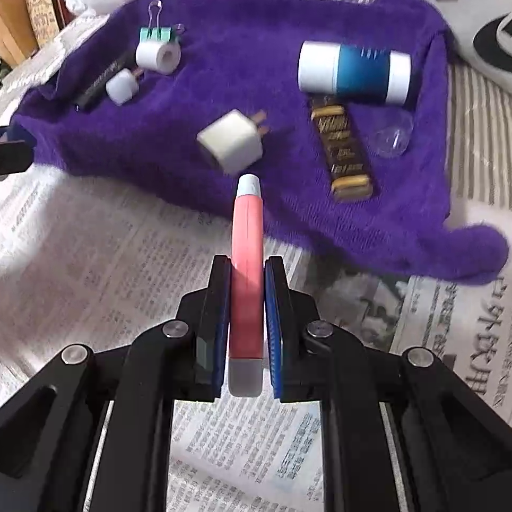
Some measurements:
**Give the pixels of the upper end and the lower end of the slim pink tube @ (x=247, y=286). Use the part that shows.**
(x=248, y=174) and (x=246, y=396)

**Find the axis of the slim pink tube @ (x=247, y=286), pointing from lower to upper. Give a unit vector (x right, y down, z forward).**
(-0.01, -0.91, 0.42)

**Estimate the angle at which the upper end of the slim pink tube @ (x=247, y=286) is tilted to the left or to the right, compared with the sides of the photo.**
0°

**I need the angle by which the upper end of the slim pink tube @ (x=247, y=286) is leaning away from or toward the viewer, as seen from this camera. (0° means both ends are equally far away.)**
22° away from the viewer

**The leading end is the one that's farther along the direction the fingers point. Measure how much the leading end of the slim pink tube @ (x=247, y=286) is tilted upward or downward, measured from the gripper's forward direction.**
38° upward

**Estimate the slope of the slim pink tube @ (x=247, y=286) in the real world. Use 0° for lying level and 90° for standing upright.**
2°

